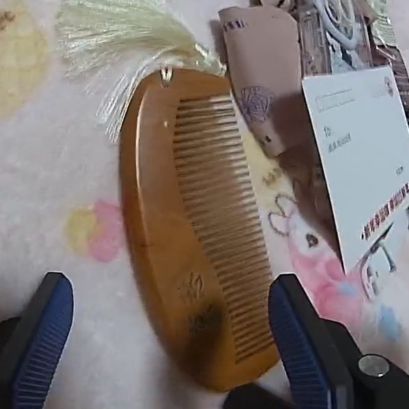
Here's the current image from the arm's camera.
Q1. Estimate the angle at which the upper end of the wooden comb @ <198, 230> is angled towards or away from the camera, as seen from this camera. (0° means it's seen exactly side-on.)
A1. Away from the camera by 1°.

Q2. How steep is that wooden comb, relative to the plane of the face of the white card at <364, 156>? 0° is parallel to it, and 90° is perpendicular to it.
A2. 3°.

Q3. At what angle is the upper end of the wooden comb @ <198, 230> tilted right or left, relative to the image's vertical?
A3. Left by 9°.

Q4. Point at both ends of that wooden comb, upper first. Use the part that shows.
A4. <172, 69> and <223, 391>

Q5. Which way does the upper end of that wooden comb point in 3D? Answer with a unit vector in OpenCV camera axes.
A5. [-0.16, -0.98, 0.08]

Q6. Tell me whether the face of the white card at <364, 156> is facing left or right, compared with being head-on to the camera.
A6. Right.

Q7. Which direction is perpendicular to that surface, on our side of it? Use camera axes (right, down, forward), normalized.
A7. [0.69, -0.11, -0.71]

